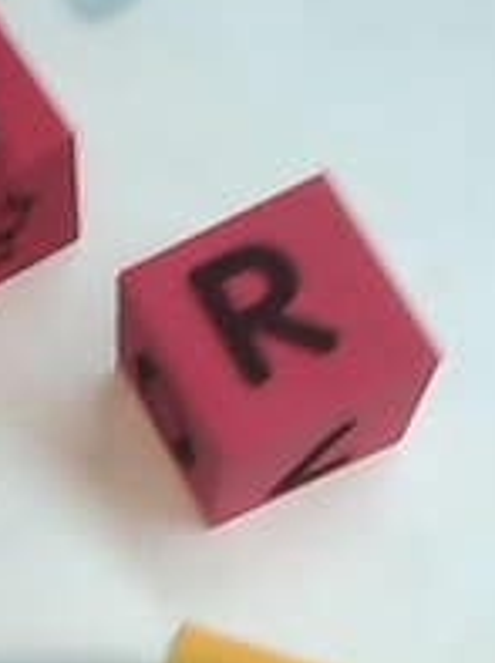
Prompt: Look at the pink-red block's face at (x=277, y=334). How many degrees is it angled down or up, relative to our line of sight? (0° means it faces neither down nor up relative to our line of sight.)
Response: 24 deg up

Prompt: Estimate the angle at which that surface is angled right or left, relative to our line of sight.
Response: 5 deg right

